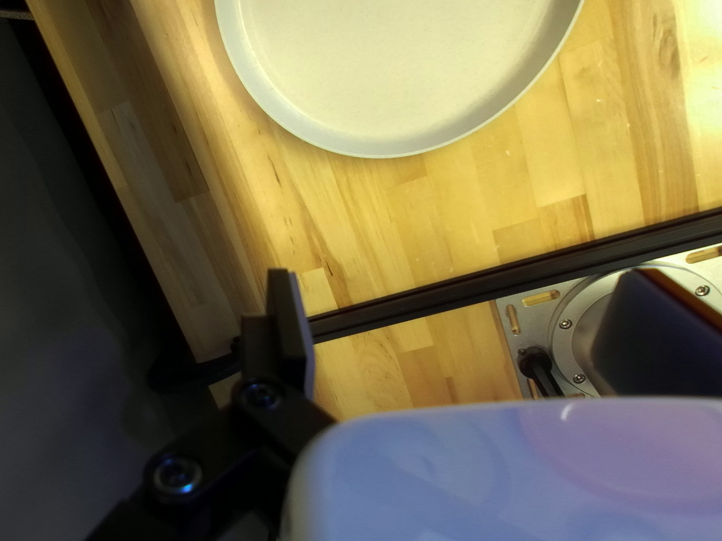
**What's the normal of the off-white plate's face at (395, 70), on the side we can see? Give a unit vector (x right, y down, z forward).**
x=0.03, y=0.37, z=-0.93

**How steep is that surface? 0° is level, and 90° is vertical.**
1°

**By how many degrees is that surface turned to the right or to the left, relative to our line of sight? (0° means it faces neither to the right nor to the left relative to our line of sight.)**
right by 5°

